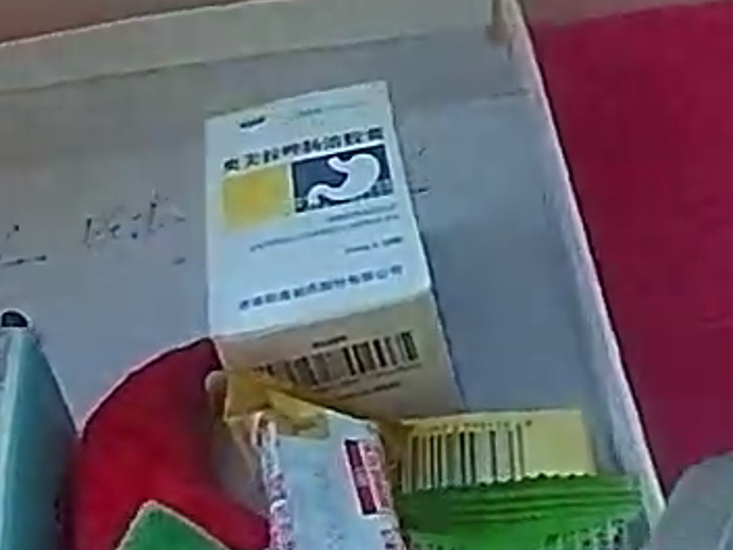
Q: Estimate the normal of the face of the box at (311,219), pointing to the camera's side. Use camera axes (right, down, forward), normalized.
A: (-0.20, -0.72, -0.67)
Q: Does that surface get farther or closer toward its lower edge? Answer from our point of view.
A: closer
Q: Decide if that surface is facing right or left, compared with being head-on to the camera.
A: left
